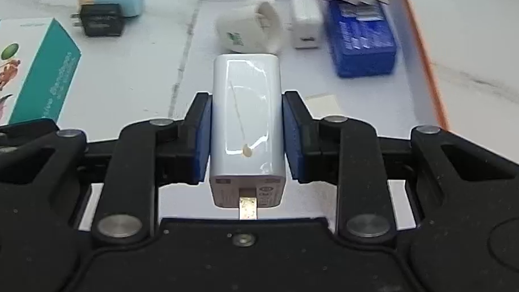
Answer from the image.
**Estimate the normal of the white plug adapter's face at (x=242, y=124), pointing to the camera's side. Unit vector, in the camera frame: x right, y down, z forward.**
[0.05, -0.52, -0.85]

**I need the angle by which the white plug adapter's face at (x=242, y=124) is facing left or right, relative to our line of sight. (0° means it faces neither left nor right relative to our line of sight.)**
1 degree right

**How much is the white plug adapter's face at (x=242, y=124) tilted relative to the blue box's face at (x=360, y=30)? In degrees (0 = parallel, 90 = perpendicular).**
5 degrees

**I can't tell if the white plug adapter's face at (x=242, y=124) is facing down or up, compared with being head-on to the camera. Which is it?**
up

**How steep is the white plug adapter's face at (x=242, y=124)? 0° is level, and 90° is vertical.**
5 degrees

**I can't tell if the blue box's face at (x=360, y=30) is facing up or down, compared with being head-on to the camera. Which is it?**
up

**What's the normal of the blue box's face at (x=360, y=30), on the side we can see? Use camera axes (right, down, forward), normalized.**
[-0.03, -0.52, -0.86]

